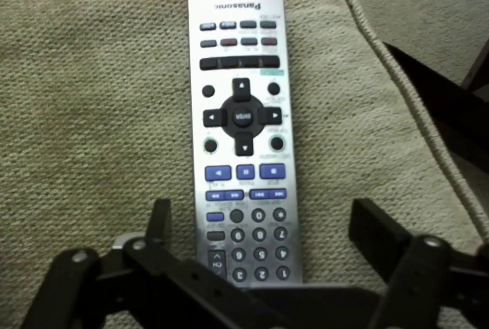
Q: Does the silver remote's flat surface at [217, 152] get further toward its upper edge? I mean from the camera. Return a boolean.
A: true
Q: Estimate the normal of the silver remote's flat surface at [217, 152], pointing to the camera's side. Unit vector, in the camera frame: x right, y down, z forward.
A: x=0.13, y=-0.12, z=-0.98
